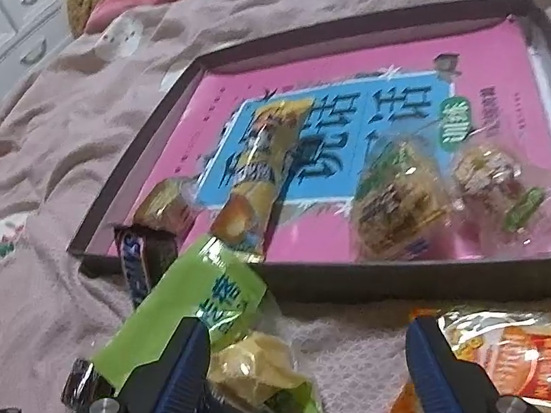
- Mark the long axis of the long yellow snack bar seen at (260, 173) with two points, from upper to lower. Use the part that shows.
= (287, 90) and (234, 256)
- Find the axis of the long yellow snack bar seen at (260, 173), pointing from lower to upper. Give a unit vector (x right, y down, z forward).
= (0.25, -0.88, 0.40)
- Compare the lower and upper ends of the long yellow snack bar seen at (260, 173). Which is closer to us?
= lower
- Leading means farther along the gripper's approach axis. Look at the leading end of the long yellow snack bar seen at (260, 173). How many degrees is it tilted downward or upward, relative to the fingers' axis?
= up by 51°
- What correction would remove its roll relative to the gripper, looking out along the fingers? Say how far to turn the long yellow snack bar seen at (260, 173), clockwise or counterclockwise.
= turn it CCW by 16°
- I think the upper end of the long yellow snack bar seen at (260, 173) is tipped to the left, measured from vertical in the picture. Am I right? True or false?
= false
